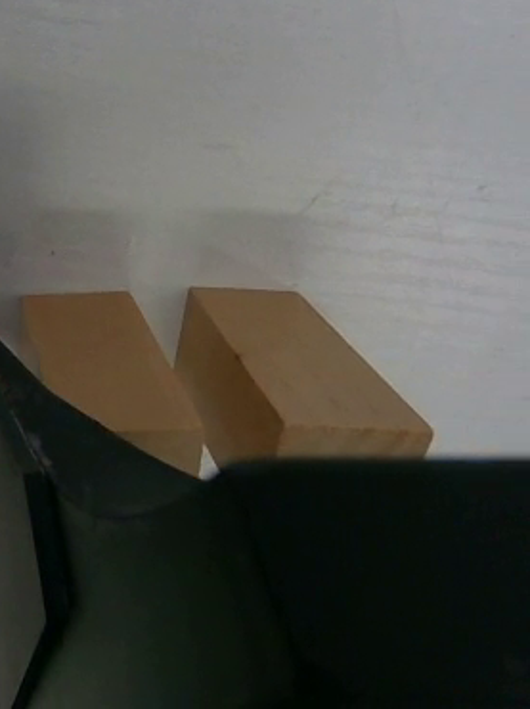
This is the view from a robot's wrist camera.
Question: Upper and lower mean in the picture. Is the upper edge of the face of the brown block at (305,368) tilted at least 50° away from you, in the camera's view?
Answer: Yep

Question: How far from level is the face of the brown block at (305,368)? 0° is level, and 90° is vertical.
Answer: 90°

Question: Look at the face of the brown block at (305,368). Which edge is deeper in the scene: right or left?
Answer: The right edge

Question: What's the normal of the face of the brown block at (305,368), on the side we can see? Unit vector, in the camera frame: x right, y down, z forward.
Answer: (0.23, -0.86, -0.46)

